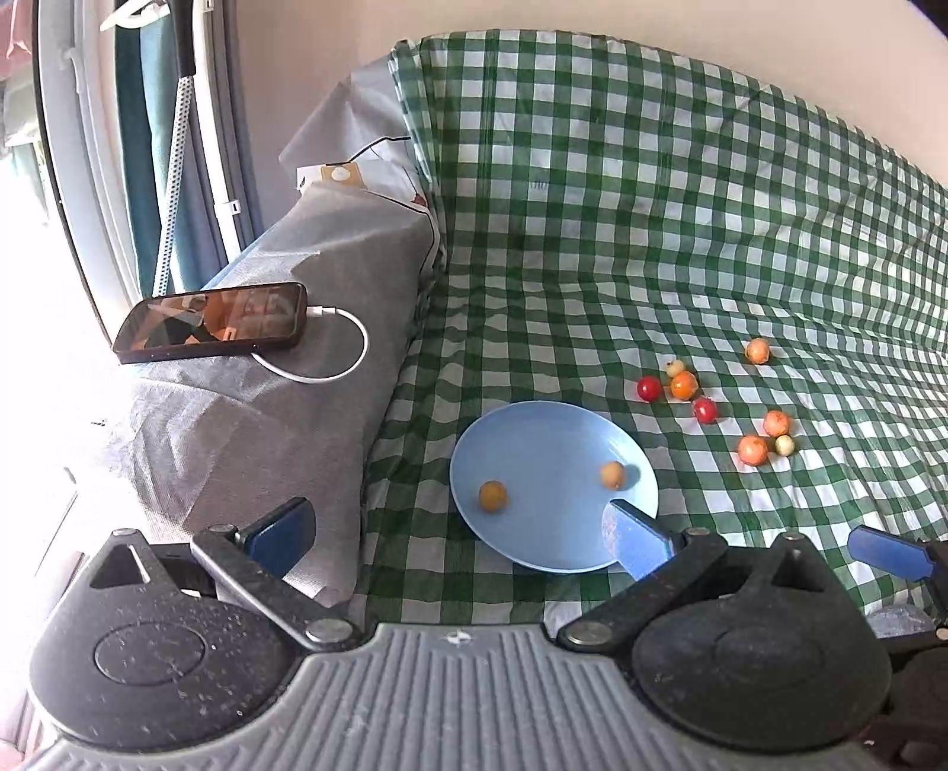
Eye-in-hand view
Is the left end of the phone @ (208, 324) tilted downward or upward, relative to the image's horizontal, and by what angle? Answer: down by 8°
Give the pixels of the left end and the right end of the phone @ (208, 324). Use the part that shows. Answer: (111, 339) and (308, 312)
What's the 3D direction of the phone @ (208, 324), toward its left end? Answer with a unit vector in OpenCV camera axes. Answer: x=-0.95, y=0.10, z=-0.29
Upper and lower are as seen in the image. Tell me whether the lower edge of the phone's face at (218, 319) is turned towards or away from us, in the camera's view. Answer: towards
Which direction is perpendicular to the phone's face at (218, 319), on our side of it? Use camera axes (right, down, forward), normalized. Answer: x=0.14, y=-0.69, z=-0.71
